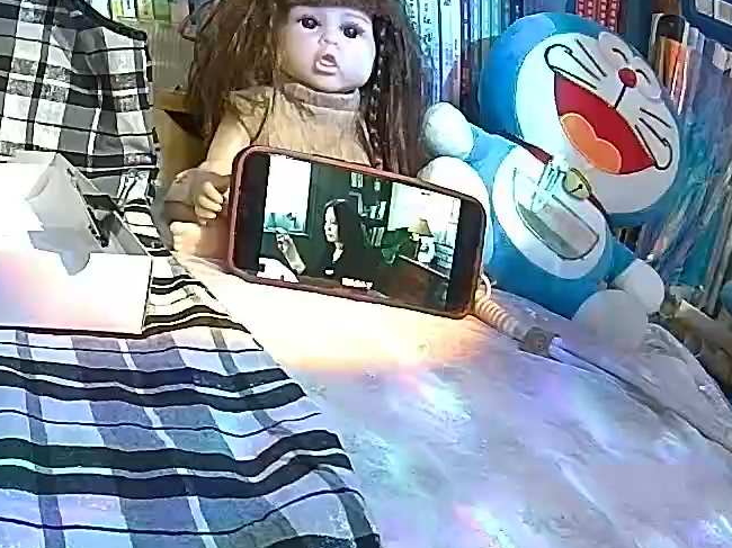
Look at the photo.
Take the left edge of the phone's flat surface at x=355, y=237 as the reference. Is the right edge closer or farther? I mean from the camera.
farther
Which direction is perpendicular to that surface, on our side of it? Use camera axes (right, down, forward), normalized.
x=0.40, y=0.14, z=-0.91
